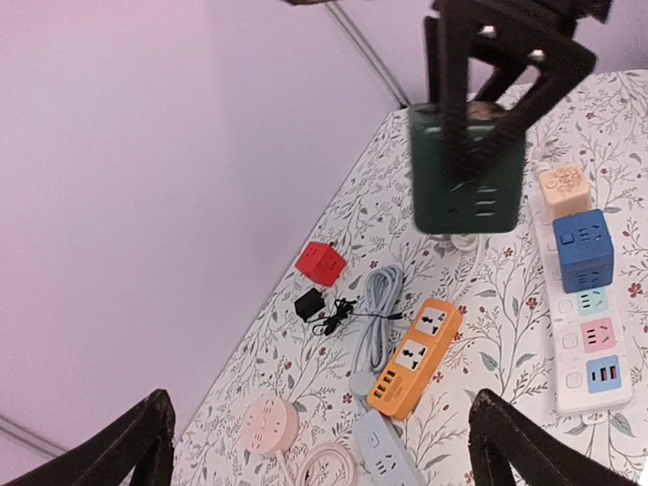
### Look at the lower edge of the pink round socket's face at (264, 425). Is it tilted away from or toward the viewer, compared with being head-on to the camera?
Toward.

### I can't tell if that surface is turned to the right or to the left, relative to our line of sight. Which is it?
Left.

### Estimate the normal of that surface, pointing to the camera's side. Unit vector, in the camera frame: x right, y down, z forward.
x=-0.60, y=-0.59, z=-0.54

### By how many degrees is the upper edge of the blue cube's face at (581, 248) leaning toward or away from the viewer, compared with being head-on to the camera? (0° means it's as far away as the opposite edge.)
Away by 34 degrees.

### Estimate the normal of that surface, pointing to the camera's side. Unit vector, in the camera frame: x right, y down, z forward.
x=-0.61, y=-0.57, z=-0.56

